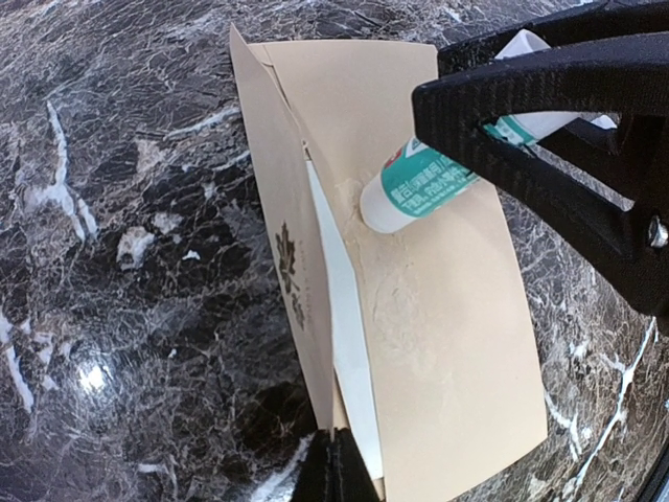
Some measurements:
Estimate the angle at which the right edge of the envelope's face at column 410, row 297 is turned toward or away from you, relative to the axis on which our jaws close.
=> away from me by 16°
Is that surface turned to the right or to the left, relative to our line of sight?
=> to the right
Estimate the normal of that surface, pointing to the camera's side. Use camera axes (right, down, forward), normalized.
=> (0.28, -0.20, -0.94)
